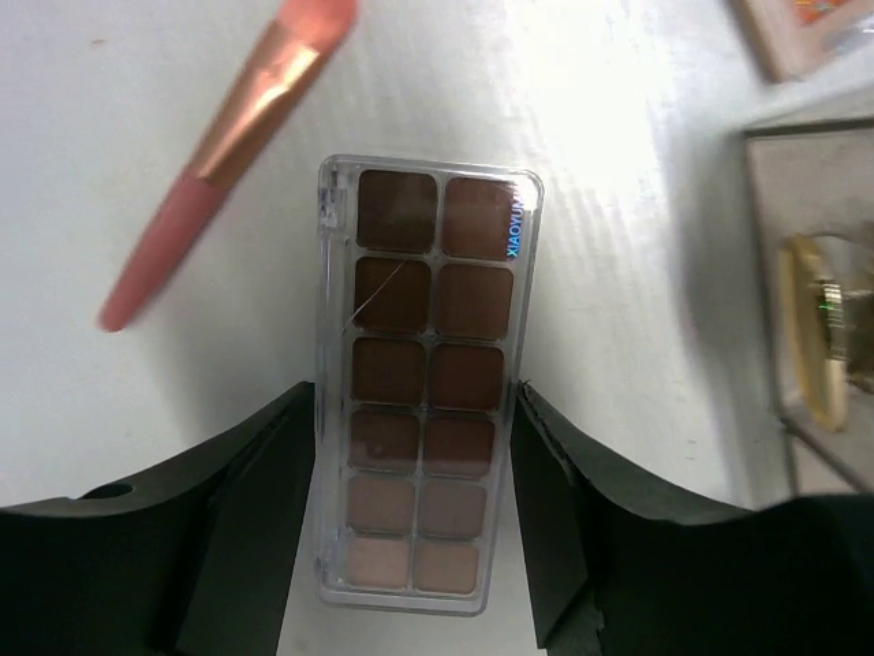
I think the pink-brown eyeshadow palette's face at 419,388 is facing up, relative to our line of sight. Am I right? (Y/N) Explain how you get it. Normal (right, down, forward): x=-0.02, y=0.27, z=-0.96
Result: N
